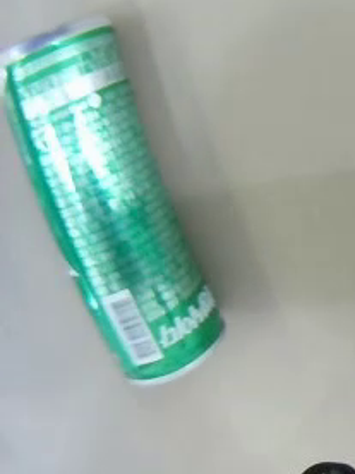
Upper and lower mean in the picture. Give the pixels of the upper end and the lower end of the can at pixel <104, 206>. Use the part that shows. <53, 30> and <179, 373>
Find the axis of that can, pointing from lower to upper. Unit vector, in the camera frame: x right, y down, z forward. x=-0.37, y=-0.90, z=-0.23
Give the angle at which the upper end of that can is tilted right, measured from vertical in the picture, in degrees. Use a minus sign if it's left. -20
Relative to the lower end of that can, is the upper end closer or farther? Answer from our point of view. closer
